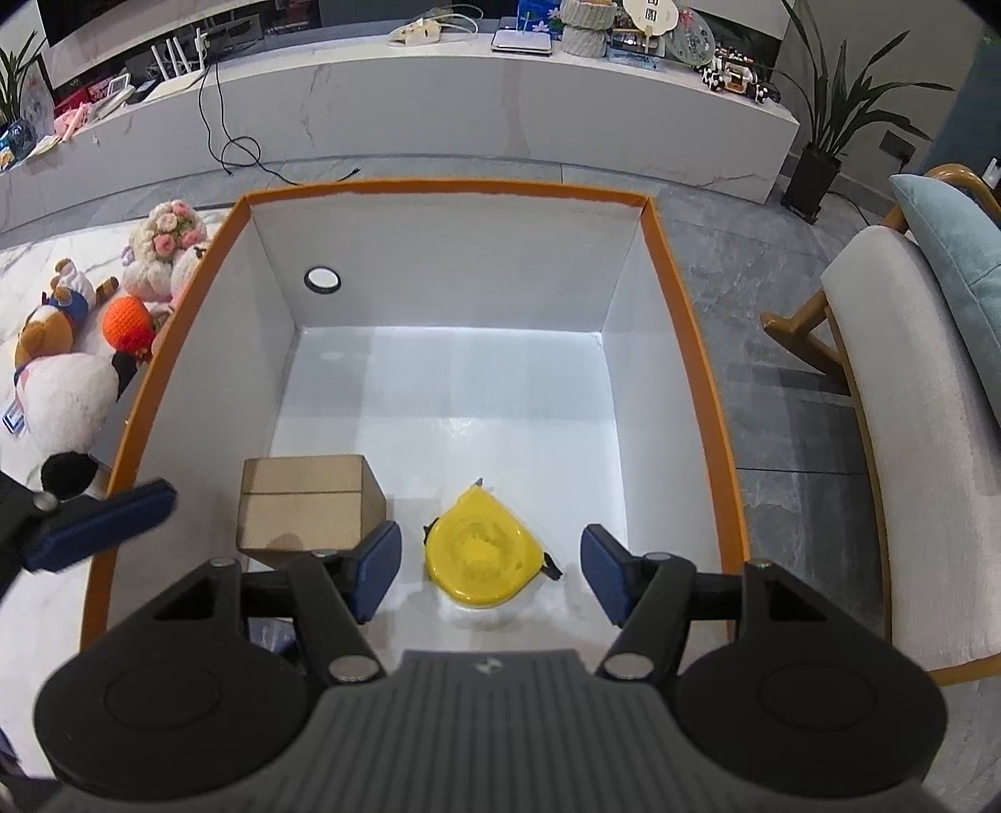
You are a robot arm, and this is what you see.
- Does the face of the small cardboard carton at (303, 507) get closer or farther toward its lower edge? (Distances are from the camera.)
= Closer
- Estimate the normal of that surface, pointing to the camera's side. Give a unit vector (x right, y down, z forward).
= [0.03, -0.48, -0.88]
